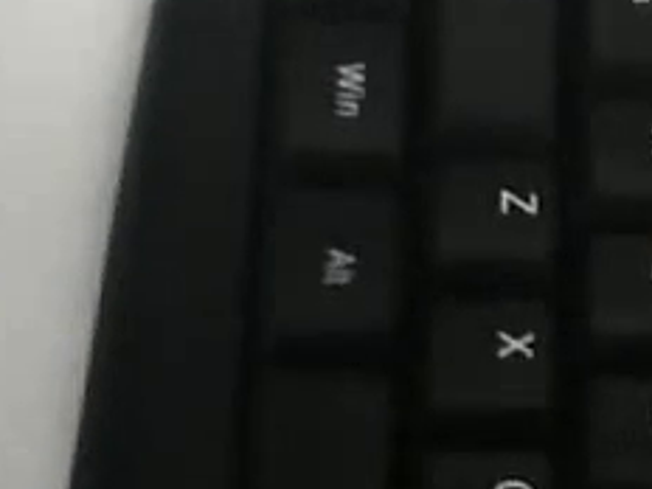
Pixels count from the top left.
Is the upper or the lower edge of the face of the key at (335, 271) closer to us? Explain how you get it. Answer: Normal (right, down, forward): [-0.16, -0.44, -0.88]
Result: The lower edge
